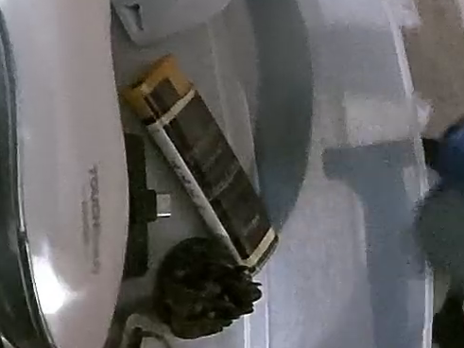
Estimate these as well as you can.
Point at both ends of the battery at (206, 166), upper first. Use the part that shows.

(143, 70) and (263, 264)

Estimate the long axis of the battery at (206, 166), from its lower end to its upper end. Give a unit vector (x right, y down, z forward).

[-0.51, -0.78, -0.36]

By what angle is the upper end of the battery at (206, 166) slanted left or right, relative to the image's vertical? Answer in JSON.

{"direction": "left", "degrees": 32}

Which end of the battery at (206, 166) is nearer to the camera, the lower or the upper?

The upper end

